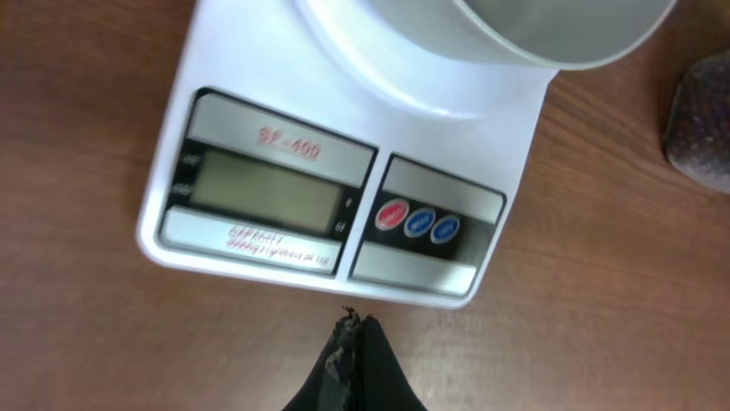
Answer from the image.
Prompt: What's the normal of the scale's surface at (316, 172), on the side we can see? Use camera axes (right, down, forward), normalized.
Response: [0.38, 0.24, -0.89]

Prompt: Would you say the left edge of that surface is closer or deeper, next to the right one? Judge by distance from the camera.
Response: Closer.

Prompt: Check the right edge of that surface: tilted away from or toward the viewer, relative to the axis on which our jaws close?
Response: Away.

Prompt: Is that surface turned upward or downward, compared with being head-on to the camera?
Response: Down.

